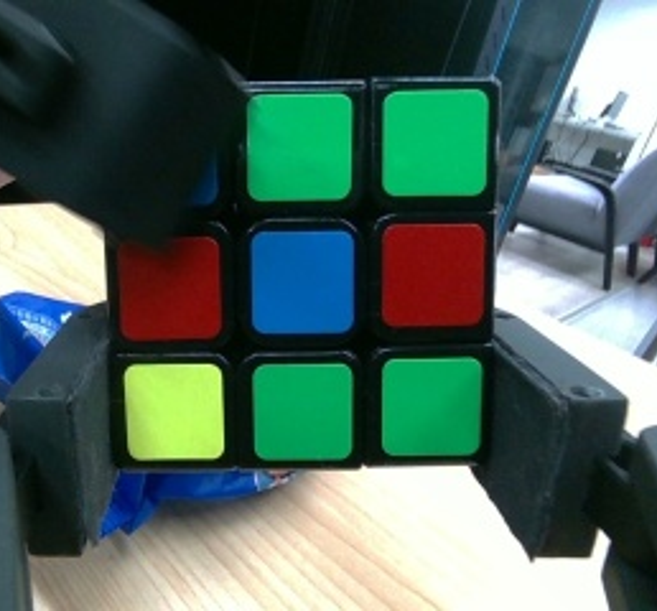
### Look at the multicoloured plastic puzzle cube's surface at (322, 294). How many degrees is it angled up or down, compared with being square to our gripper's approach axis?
12 degrees up.

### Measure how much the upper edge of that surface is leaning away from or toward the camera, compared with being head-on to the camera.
5 degrees toward the camera.

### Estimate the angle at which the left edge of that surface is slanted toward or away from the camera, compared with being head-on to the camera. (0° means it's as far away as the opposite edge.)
8 degrees toward the camera.

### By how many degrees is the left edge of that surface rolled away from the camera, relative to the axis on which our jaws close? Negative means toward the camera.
0

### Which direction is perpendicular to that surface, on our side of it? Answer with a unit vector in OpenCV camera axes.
[0.15, 0.10, -0.98]

